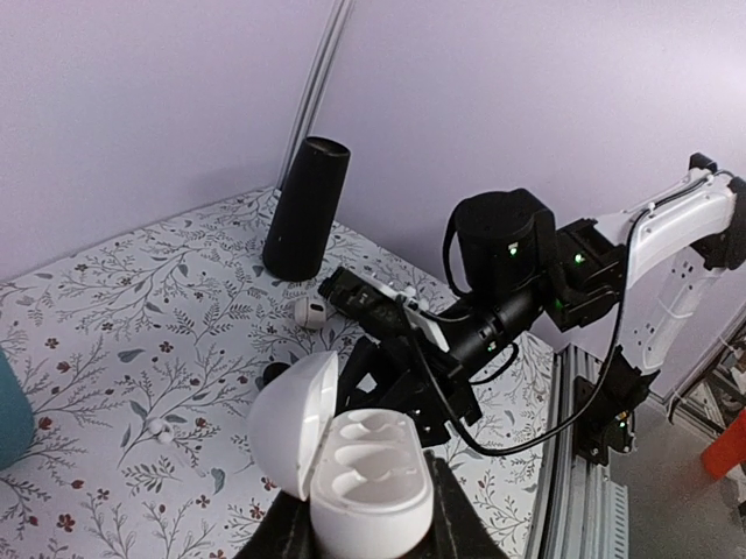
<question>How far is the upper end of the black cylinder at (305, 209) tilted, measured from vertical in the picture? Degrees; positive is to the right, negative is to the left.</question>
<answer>18</answer>
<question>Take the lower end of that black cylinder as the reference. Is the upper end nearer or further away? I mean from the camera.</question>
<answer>nearer</answer>
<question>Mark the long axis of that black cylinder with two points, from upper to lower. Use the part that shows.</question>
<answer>(329, 139) and (283, 279)</answer>
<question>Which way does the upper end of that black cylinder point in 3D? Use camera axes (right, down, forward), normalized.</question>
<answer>x=0.35, y=-0.81, z=-0.48</answer>
